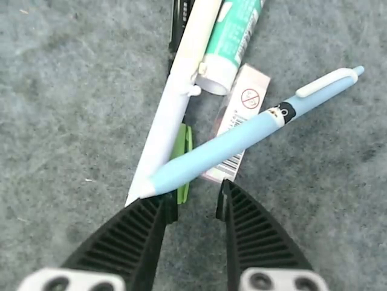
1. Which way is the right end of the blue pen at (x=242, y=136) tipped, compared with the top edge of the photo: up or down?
Up.
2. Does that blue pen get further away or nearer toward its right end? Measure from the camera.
Further away.
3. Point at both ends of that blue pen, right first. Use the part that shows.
(x=363, y=66) and (x=138, y=196)
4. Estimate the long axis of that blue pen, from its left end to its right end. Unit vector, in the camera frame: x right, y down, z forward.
(0.85, -0.47, 0.25)
